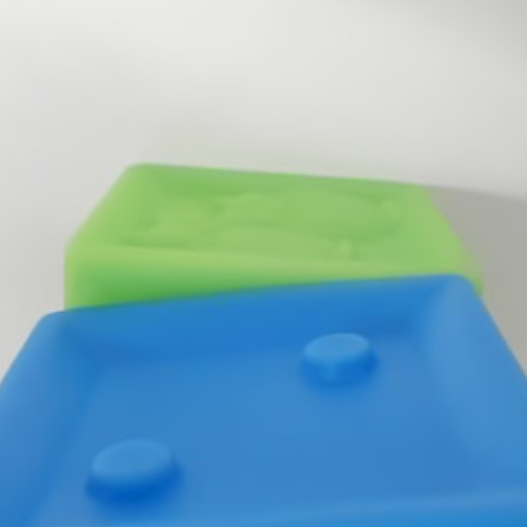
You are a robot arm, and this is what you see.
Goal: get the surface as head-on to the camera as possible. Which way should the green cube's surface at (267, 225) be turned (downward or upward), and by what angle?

turn it 73° downward

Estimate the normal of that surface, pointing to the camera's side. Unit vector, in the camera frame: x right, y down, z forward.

(0.07, -0.94, -0.33)

